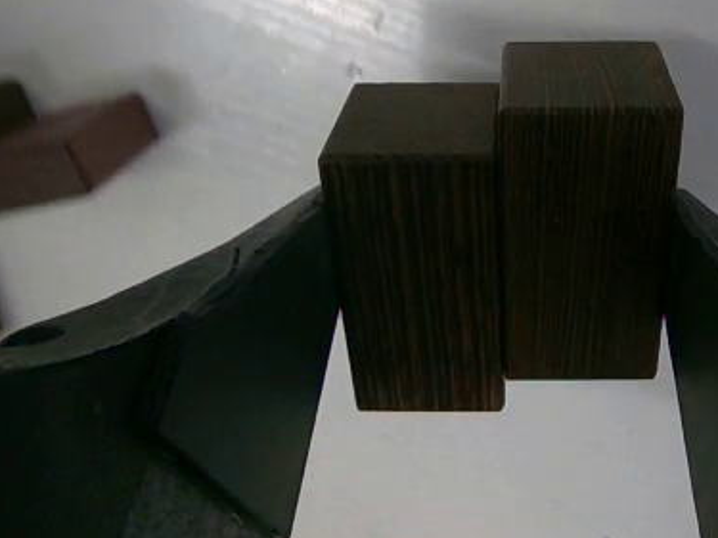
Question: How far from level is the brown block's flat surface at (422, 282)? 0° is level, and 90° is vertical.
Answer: 7°

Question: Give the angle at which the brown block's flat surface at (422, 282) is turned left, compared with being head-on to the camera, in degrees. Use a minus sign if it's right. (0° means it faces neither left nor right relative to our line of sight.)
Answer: 7

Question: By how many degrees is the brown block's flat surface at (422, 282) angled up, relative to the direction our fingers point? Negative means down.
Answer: 22

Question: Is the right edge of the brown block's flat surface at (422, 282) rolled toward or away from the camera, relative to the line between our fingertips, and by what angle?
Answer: 2° away

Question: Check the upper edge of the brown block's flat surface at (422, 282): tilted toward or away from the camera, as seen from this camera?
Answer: toward

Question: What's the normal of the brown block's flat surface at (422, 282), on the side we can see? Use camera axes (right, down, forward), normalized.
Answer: x=-0.16, y=0.64, z=-0.75

